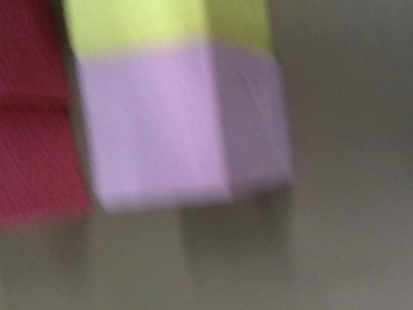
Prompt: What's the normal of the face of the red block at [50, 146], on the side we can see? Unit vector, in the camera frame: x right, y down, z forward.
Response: (0.78, -0.20, -0.60)

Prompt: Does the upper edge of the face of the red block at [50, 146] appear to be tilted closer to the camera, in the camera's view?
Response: no

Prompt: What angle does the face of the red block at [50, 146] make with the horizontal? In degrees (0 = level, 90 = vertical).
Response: 85°

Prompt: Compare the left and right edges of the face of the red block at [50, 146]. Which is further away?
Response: right

